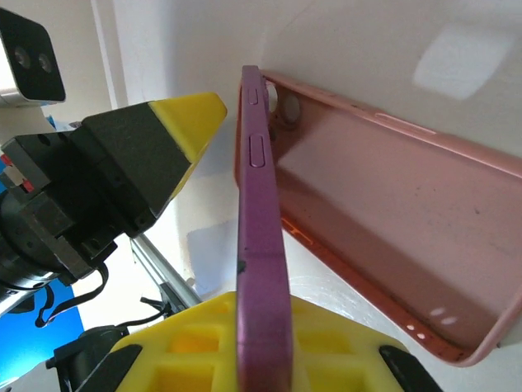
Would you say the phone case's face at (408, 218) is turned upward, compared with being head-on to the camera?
No

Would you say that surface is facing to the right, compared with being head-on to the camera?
No

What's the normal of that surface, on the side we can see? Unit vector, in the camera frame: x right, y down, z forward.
x=-0.81, y=0.23, z=-0.54

